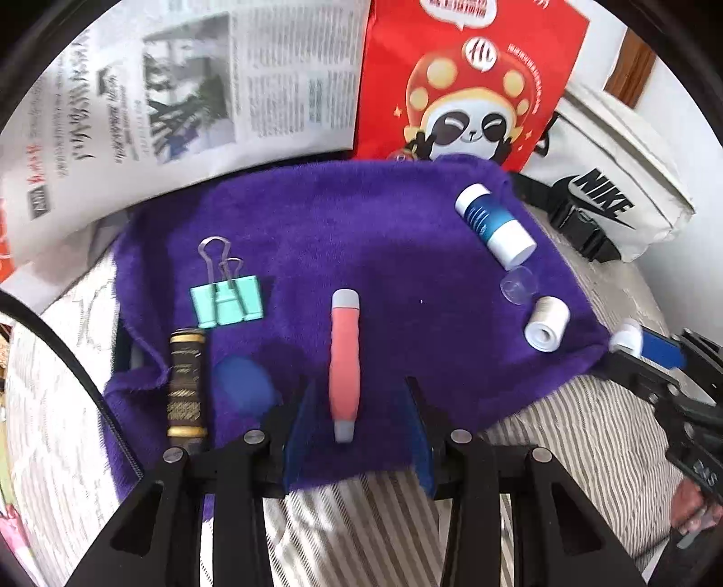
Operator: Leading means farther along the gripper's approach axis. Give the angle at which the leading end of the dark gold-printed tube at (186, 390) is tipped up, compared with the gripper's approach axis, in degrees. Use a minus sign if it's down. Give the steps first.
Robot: Ends: upper (189, 327); lower (187, 453)
Axis, lower to upper (right, down, forward): (-0.17, -0.84, 0.52)
Fingers: (-0.03, -0.20, 0.98)
Result: 47
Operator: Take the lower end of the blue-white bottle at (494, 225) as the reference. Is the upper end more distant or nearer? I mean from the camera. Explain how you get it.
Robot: Ends: upper (462, 191); lower (524, 262)
Axis, lower to upper (right, down, forward): (-0.44, -0.79, 0.43)
Result: more distant
